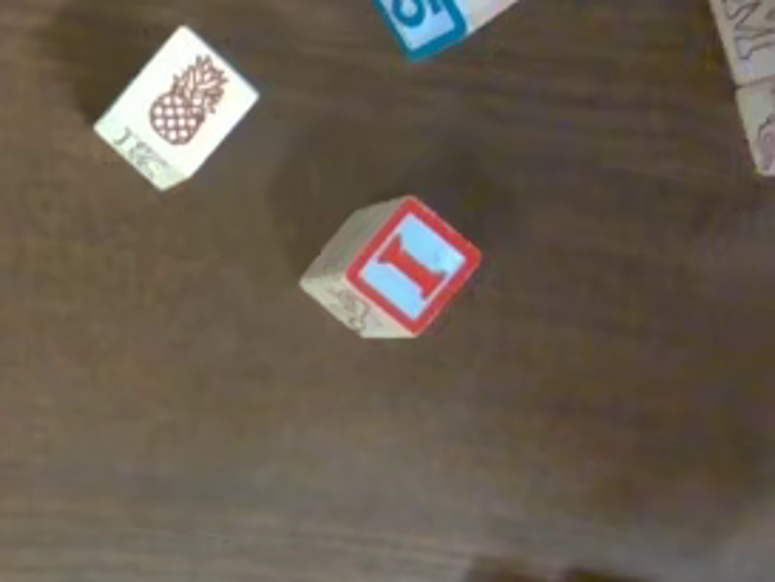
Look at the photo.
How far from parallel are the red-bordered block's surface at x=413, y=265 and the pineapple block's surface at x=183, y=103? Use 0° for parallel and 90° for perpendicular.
1°
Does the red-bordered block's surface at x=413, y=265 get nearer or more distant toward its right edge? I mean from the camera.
more distant
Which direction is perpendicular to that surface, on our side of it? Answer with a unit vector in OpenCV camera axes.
[0.45, -0.02, -0.89]
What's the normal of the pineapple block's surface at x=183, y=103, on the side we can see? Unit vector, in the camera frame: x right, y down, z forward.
[0.46, -0.02, -0.89]
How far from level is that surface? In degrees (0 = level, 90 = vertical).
1°
